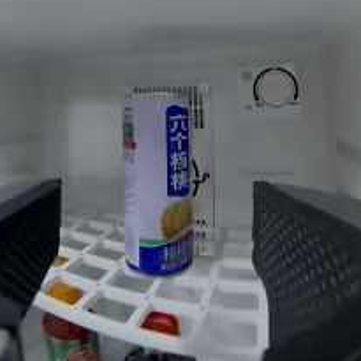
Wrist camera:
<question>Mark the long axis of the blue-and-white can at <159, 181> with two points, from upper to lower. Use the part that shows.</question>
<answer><157, 92> and <161, 277></answer>
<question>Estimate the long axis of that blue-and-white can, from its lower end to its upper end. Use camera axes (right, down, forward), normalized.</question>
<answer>x=-0.02, y=-0.96, z=-0.29</answer>
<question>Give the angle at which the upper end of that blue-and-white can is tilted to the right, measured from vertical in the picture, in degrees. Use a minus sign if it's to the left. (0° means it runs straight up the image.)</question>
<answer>-1</answer>
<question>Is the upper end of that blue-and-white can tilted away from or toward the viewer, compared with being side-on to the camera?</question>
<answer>Toward</answer>
